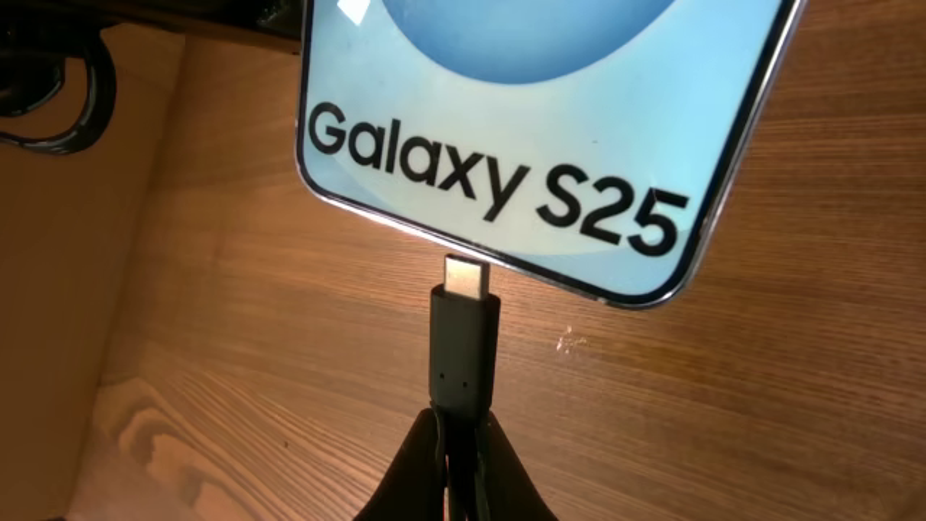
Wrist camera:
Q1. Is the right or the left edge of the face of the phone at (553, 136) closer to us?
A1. Right

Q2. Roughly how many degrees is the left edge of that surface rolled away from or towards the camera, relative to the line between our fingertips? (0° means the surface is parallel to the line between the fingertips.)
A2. Away by 24 degrees

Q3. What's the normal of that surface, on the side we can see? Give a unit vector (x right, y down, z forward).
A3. (-0.40, 0.16, -0.90)

